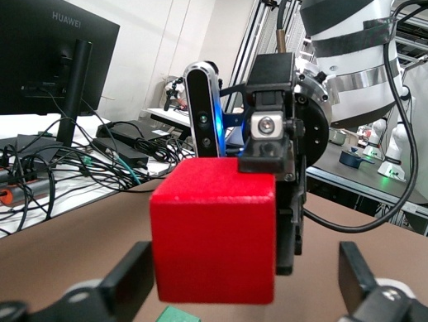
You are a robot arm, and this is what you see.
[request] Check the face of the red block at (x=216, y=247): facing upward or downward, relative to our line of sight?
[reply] Down.
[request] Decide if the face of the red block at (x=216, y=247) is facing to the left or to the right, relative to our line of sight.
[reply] Left.
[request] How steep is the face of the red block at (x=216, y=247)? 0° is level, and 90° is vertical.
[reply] 85 degrees.
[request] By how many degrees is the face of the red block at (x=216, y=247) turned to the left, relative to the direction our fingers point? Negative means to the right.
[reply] 2
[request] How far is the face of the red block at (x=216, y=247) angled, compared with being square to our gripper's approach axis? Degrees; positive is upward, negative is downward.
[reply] -6
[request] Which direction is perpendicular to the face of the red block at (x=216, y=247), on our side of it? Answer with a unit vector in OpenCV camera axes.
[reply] [-0.20, 0.29, -0.94]
